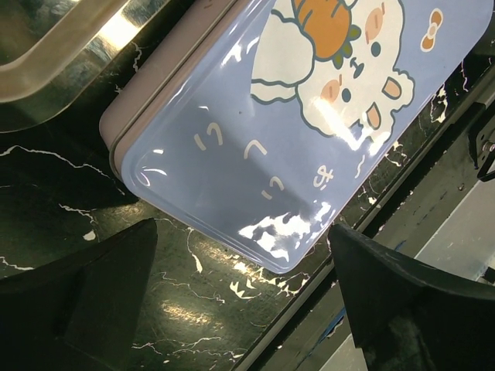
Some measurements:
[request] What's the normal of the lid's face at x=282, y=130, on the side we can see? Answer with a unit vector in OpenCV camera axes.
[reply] [0.52, 0.40, -0.75]
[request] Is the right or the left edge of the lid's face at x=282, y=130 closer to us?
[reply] left
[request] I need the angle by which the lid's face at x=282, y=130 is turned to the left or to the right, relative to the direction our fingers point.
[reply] 34° right
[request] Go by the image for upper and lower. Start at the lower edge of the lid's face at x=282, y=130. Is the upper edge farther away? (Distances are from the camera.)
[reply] no
